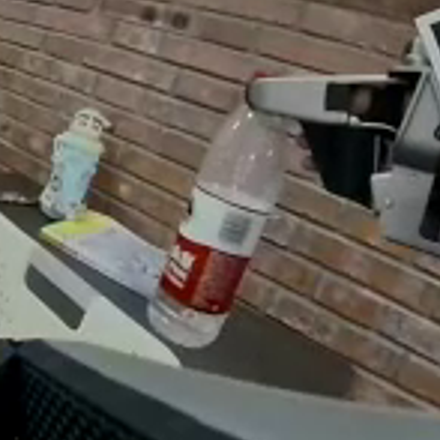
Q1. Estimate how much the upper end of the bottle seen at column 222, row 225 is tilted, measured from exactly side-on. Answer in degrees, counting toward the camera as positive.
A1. 13

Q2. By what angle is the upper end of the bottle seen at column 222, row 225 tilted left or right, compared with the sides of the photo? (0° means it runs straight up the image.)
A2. 20° right

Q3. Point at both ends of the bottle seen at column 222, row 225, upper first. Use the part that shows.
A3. column 262, row 105 and column 173, row 343

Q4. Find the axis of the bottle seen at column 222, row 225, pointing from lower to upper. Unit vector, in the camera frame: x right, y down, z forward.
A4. (0.34, -0.92, -0.20)

